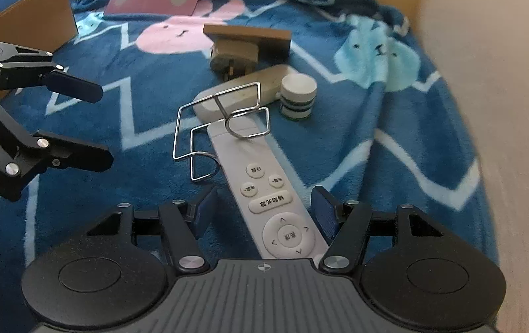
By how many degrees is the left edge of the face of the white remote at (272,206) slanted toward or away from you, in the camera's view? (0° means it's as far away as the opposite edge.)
toward by 8°
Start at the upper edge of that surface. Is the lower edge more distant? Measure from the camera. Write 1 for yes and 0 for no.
0
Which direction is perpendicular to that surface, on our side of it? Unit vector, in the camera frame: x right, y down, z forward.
x=0.09, y=-0.57, z=-0.81
